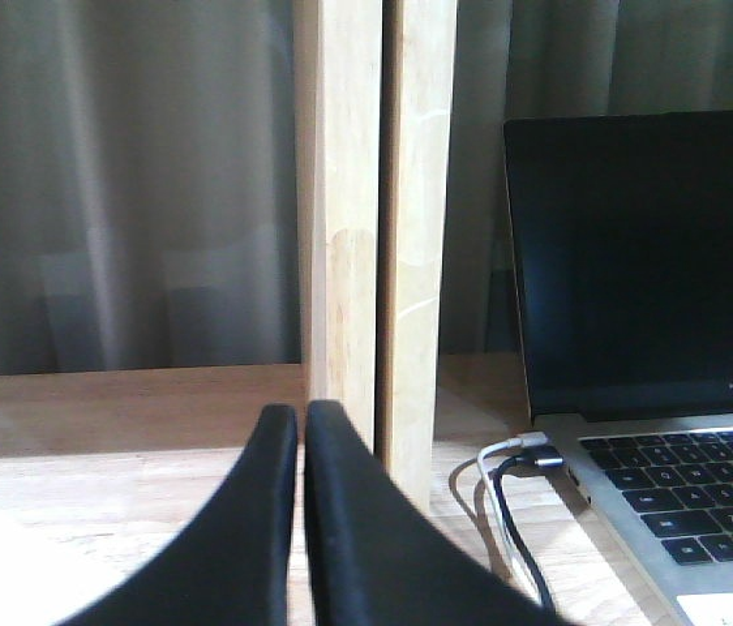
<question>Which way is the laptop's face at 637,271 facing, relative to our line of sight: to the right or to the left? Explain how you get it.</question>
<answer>Normal (right, down, forward): (0.14, -0.06, -0.99)
Result: right</answer>
